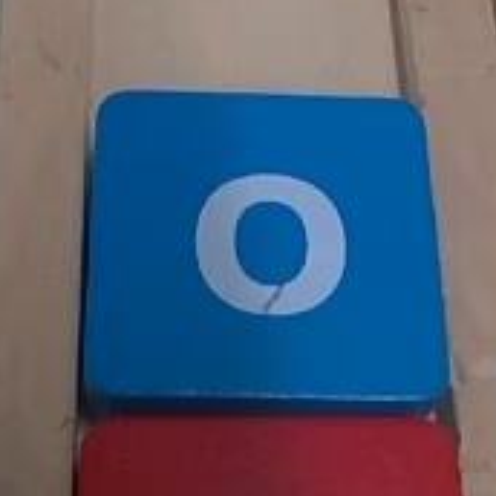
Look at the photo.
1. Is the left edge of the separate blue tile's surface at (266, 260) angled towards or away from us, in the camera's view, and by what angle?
Towards us by 7 deg.
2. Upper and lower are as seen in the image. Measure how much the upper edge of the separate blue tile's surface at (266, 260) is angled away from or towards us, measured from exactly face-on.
Away from us by 27 deg.
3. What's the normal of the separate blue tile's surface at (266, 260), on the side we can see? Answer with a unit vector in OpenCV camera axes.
(0.09, -0.47, -0.88)
